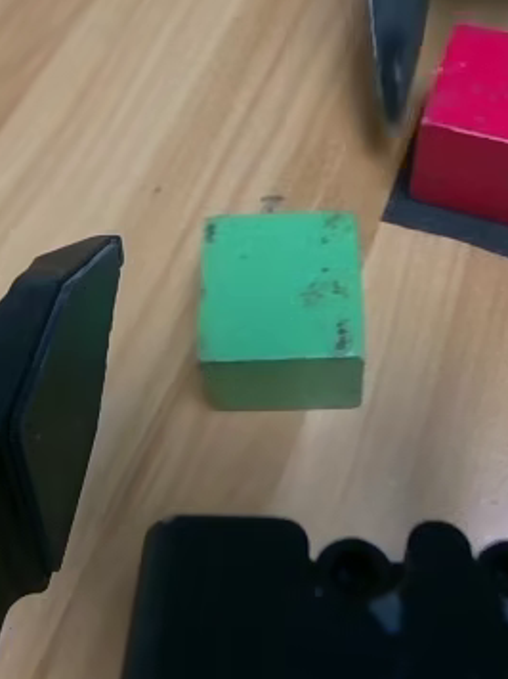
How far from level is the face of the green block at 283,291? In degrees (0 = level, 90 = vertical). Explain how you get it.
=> Normal (right, down, forward): (-0.11, -0.37, -0.92)
Up: (-0.13, -0.39, -0.91)
Result: 2 deg
